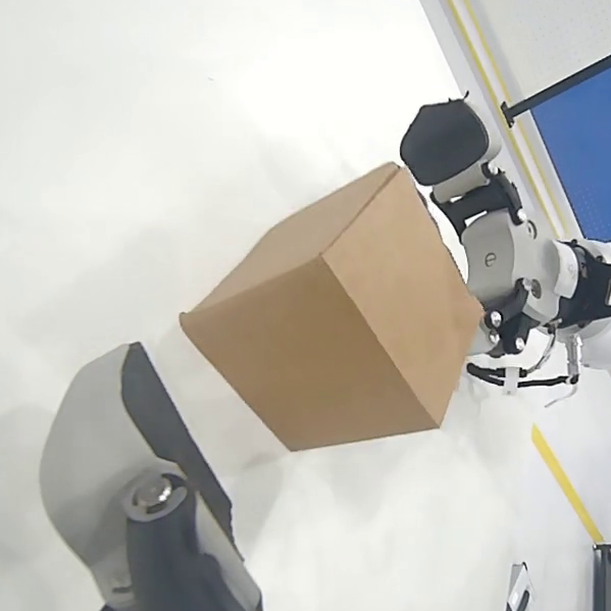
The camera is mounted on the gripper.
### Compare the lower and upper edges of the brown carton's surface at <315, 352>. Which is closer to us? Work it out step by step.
Normal (right, down, forward): x=-0.42, y=0.57, z=-0.70
Result: upper

